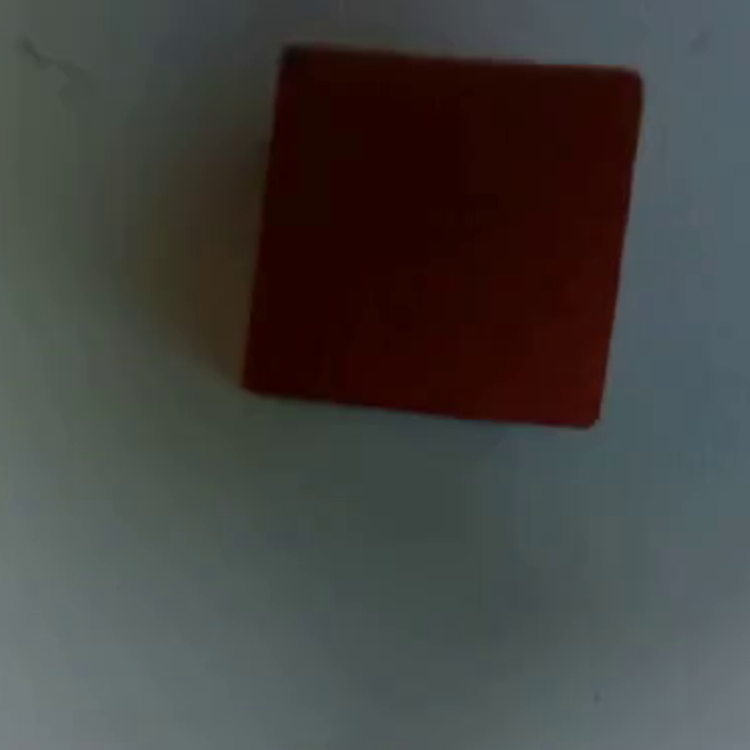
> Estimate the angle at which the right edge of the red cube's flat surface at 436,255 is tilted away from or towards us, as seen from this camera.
3 degrees away
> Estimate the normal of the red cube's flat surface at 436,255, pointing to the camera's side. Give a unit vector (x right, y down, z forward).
[0.00, -0.03, -1.00]
